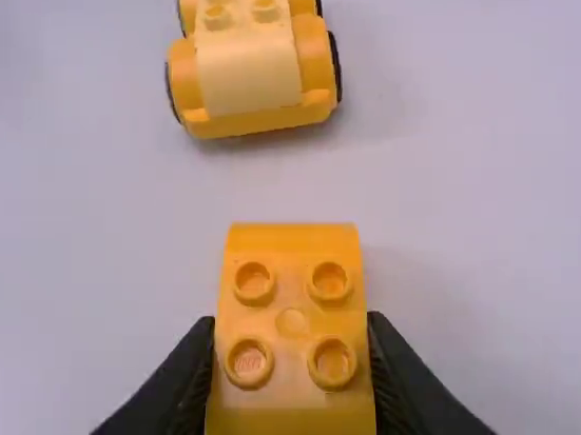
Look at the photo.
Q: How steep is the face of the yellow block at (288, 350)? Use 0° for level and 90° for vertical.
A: 5 degrees
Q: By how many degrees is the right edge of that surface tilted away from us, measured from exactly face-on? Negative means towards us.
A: -3
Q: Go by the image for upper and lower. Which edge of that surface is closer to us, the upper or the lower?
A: lower
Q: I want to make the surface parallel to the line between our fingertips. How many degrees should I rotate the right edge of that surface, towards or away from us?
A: turn it 2 degrees away from us
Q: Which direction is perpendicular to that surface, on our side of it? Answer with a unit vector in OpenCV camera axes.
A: [-0.05, -0.47, -0.88]
